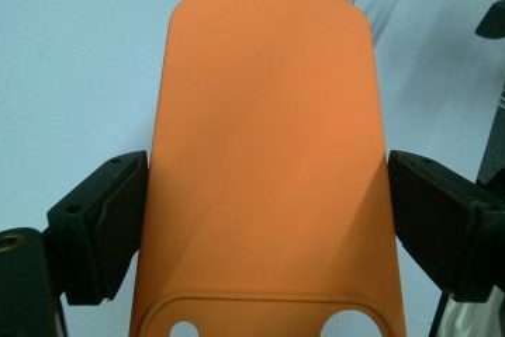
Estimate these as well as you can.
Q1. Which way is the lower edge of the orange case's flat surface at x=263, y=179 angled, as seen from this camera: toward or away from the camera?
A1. Toward

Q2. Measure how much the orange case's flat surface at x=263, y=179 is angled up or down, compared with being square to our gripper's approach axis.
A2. Up by 32 degrees

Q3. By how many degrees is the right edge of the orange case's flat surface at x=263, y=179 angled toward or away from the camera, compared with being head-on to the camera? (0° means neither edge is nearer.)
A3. Away by 6 degrees

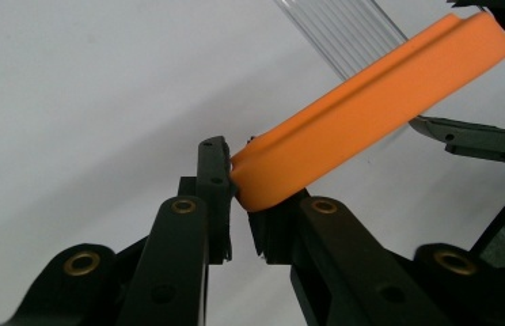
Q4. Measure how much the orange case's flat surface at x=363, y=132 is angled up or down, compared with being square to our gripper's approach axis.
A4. Up by 13 degrees

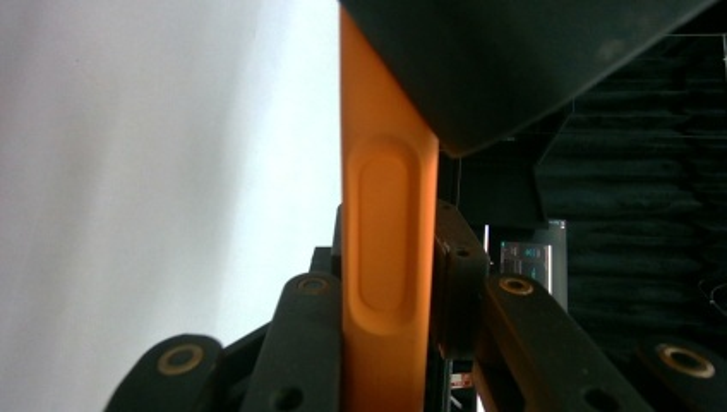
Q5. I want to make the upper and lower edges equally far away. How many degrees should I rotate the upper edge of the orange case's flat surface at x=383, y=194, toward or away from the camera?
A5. Turn it away from the camera by 15 degrees

